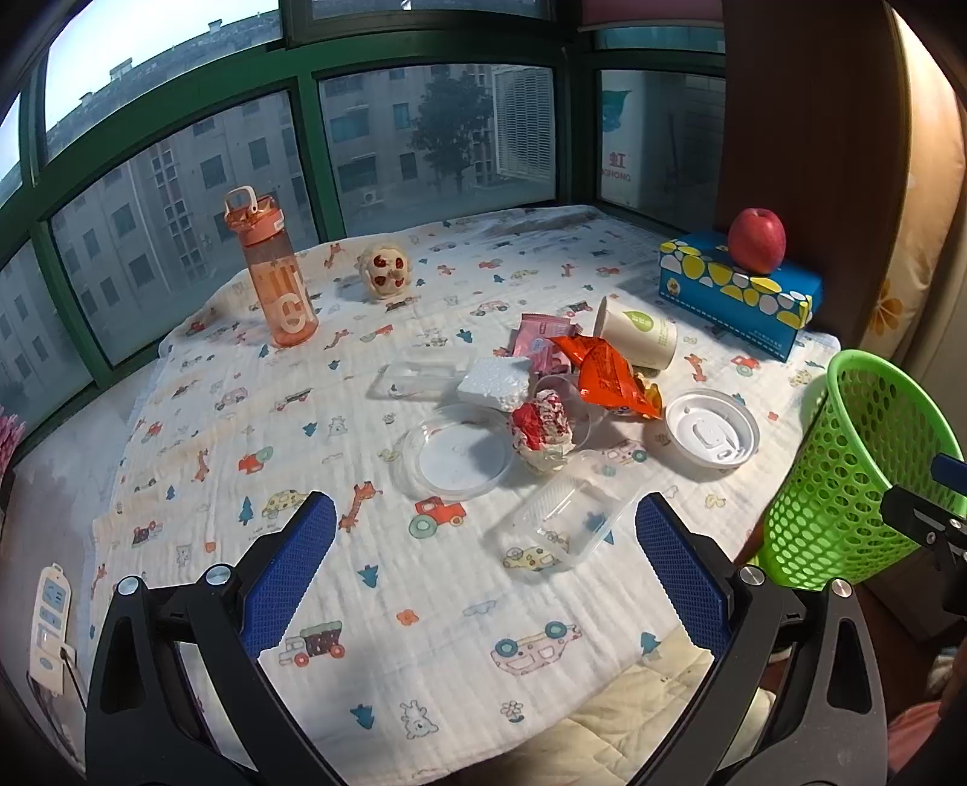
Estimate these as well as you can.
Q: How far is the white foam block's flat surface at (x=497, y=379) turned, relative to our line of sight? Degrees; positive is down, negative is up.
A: -52
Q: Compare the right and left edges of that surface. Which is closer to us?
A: right
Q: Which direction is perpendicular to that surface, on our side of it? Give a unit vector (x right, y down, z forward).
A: [-0.25, -0.74, -0.62]
